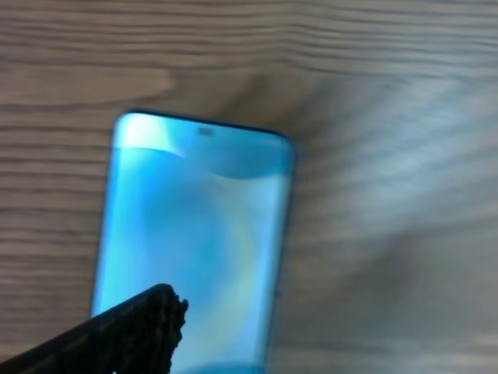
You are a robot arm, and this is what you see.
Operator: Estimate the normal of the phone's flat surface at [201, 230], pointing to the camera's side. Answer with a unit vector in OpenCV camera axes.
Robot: (-0.25, 0.07, -0.96)
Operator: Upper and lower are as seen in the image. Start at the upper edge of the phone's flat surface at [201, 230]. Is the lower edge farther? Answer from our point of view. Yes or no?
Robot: Yes.
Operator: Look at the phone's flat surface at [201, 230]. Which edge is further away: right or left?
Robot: Left.
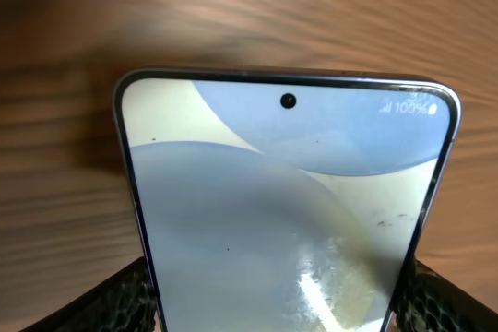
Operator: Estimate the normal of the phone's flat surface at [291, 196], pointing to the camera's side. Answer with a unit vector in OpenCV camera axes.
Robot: (-0.09, 0.44, -0.89)
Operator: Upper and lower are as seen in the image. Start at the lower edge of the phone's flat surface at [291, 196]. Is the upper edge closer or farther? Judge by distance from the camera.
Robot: Closer.
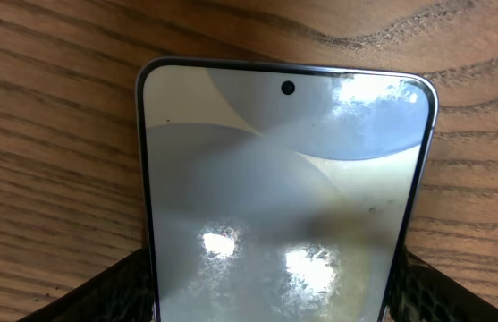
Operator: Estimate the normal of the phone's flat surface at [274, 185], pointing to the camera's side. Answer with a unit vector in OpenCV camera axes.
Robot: (-0.11, 0.29, -0.95)
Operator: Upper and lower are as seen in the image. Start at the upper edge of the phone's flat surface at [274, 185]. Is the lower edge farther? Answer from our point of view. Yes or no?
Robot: Yes.
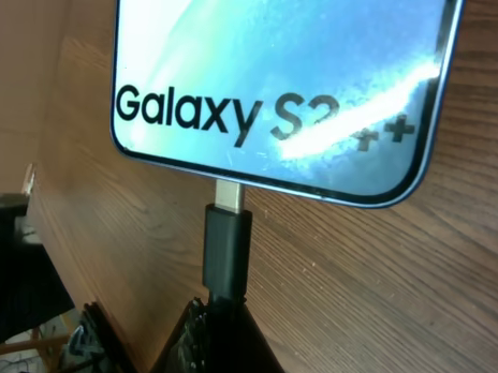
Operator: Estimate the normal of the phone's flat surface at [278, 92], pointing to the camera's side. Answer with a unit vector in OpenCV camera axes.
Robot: (-0.46, 0.11, -0.88)
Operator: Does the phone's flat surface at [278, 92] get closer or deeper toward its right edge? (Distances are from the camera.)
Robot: Closer.
